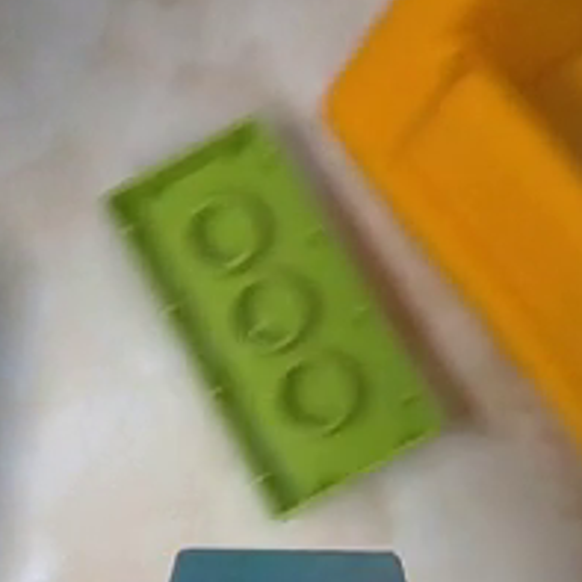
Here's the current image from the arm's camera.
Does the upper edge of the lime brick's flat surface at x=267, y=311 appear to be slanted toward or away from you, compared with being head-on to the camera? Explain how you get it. Normal (right, down, forward): (-0.04, -0.24, -0.97)
Result: away from me
